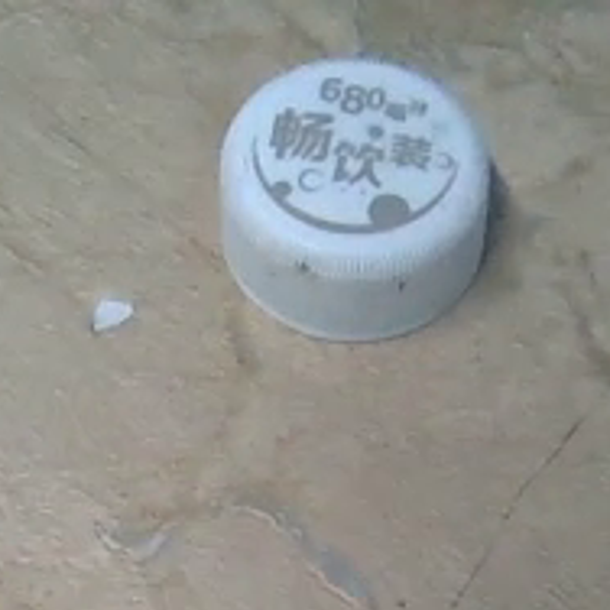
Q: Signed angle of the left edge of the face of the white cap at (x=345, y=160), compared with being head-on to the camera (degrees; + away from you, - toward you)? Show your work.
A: Normal (right, down, forward): x=-0.01, y=-0.55, z=-0.83
Result: -2
